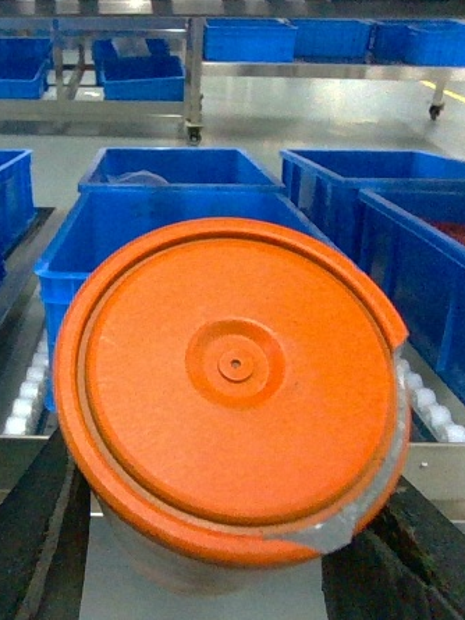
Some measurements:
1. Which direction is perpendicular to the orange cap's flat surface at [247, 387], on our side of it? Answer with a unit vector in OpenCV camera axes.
x=0.16, y=-0.26, z=-0.95
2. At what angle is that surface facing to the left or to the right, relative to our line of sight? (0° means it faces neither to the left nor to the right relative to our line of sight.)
11° right
